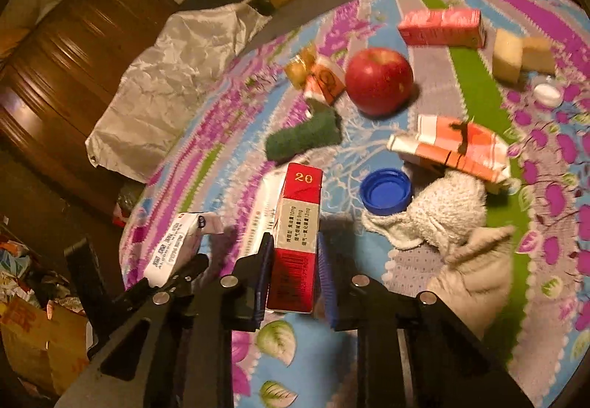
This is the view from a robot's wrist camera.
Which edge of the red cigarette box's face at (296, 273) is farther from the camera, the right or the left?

the right edge

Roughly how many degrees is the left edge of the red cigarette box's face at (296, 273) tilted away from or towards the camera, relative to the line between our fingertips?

towards the camera by 8 degrees

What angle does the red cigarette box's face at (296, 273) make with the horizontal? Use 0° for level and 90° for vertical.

43 degrees

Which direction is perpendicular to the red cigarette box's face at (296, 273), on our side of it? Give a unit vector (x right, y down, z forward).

x=0.14, y=-0.41, z=-0.90

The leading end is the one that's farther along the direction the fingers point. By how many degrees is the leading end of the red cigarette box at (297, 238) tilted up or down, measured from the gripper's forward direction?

up by 40 degrees

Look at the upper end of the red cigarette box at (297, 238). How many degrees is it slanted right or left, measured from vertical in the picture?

right by 7 degrees

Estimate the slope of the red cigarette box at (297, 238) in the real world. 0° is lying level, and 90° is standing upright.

0 degrees

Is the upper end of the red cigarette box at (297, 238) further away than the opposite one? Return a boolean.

true

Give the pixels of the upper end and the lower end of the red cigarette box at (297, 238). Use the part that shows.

(305, 164) and (288, 312)

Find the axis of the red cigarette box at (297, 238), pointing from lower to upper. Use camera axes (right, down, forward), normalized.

x=0.11, y=-0.87, z=0.48

